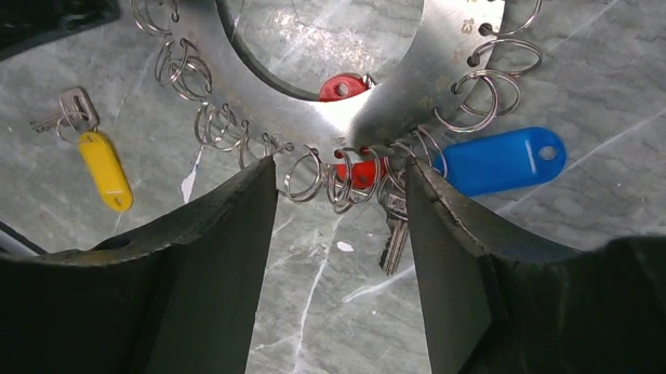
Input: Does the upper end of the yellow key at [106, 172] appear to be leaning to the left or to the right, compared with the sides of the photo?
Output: Left.
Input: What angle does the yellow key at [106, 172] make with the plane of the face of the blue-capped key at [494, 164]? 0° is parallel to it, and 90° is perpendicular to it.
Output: 6°.
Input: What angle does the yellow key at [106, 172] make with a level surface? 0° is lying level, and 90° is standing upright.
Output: 3°.
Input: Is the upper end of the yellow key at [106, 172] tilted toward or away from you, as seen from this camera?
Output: Toward.
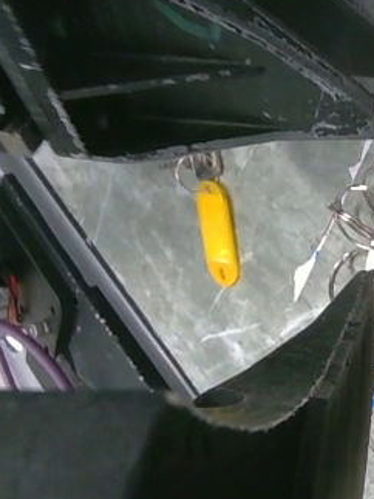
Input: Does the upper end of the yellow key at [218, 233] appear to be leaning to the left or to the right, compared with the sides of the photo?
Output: Left.
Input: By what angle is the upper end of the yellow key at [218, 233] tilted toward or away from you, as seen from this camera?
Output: Toward by 14°.
